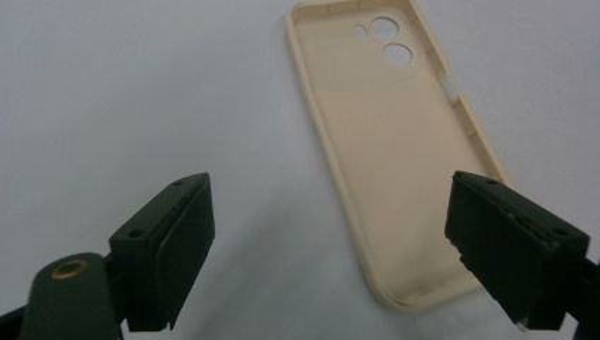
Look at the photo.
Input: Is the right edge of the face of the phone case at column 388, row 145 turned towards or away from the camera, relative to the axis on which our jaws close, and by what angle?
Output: 4 deg away from the camera
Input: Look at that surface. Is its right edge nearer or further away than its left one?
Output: further away
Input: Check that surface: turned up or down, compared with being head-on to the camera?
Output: up
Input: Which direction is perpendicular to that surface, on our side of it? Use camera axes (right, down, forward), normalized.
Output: [0.07, -0.35, -0.93]
